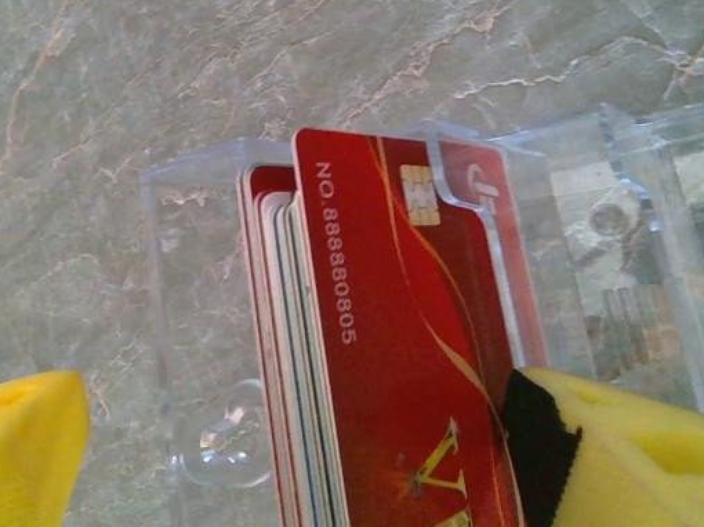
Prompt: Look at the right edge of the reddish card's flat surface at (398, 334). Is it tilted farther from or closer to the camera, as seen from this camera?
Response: Farther

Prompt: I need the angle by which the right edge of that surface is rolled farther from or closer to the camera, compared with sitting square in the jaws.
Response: 30 deg farther

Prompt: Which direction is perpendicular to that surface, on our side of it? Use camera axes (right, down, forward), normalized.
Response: (0.58, -0.12, -0.80)

